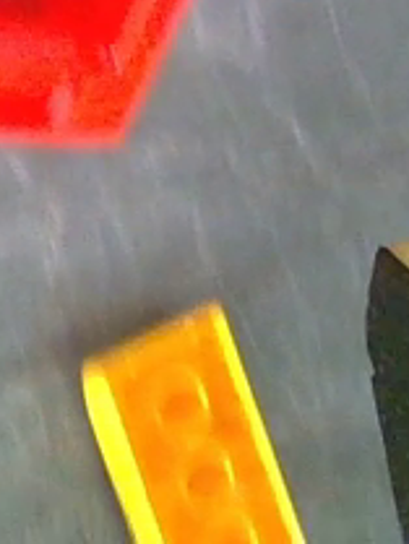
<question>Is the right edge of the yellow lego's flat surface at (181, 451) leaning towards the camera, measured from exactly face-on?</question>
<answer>Nope</answer>
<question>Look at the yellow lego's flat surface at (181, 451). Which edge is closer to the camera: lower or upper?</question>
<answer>Upper</answer>
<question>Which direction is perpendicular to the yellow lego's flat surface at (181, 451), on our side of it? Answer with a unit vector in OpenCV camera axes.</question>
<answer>(0.42, 0.13, -0.90)</answer>
